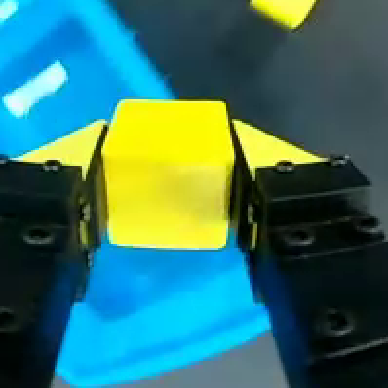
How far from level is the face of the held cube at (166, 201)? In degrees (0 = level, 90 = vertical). 18 degrees.
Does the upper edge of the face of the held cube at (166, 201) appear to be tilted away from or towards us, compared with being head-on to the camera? Towards.
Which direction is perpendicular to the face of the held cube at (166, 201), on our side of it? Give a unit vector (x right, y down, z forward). [-0.03, 0.62, -0.78]
